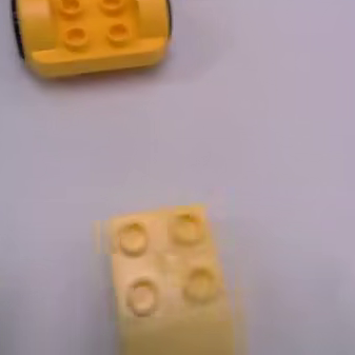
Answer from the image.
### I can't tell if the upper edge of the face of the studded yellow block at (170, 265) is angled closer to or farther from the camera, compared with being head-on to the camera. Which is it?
Farther from the camera.

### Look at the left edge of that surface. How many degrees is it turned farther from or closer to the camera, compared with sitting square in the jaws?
7 degrees closer to the camera.

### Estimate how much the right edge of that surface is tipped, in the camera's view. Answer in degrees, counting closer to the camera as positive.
-7

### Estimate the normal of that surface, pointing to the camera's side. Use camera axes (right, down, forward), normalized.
(0.13, -0.35, -0.93)

